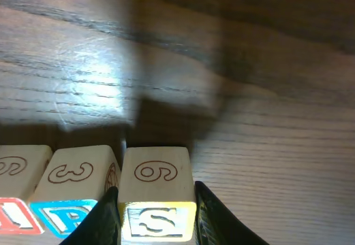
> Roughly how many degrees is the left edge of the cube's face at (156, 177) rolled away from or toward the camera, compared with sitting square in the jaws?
2° away from the camera
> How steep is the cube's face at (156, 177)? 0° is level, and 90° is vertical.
90°
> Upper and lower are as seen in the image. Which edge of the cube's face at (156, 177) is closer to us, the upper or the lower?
the lower edge
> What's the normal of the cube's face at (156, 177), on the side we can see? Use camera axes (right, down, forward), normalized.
[0.04, -0.80, -0.60]
